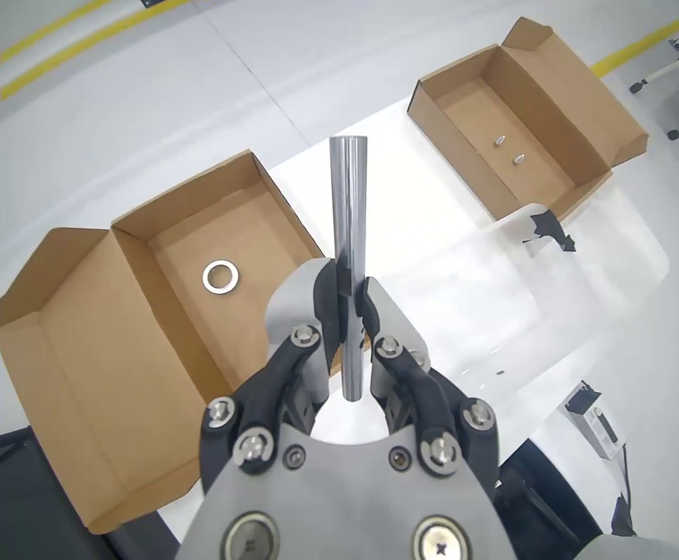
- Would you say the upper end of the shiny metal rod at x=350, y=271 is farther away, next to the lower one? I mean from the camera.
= No
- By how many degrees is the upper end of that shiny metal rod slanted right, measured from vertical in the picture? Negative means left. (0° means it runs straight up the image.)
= -1
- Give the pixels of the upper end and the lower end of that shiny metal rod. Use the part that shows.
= x=348, y=136 and x=352, y=401
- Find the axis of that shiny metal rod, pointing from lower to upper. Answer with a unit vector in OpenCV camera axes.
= [-0.03, -0.92, -0.40]
